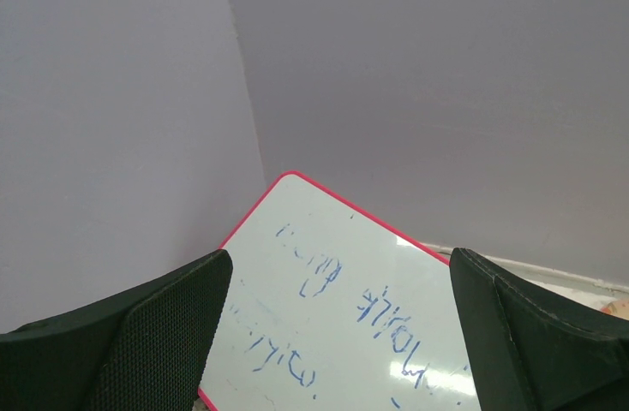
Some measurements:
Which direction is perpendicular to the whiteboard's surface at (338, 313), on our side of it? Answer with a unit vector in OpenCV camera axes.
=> (-0.37, -0.46, -0.80)
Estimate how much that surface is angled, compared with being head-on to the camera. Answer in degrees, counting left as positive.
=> 19
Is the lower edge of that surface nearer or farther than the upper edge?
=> nearer
